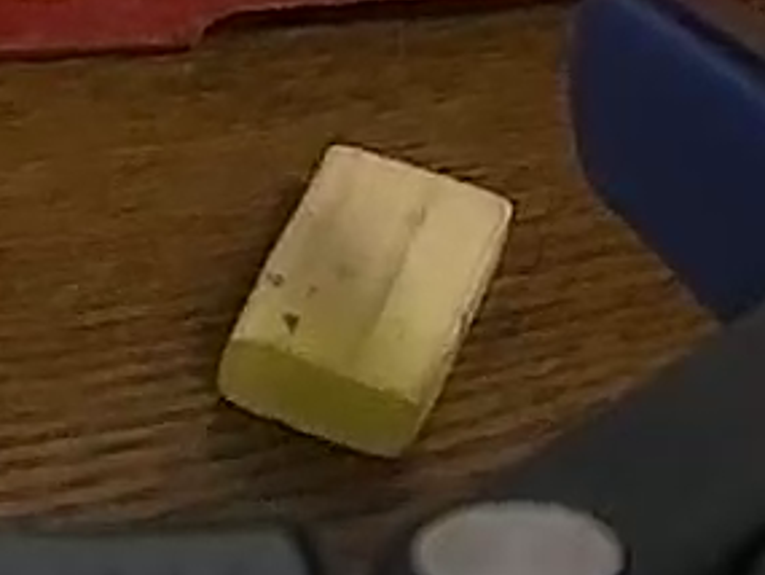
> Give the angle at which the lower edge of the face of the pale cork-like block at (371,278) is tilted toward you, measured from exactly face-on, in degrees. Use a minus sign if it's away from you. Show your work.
Normal (right, down, forward): x=0.16, y=-0.63, z=-0.76
Result: 40
